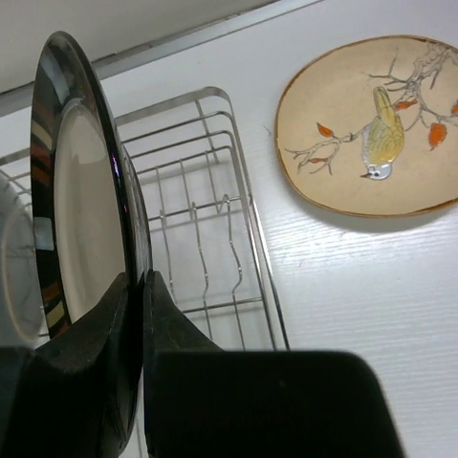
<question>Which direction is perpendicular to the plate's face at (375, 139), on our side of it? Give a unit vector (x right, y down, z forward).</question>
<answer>x=-0.15, y=-0.24, z=-0.96</answer>
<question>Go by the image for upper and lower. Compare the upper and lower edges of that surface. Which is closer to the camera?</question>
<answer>lower</answer>
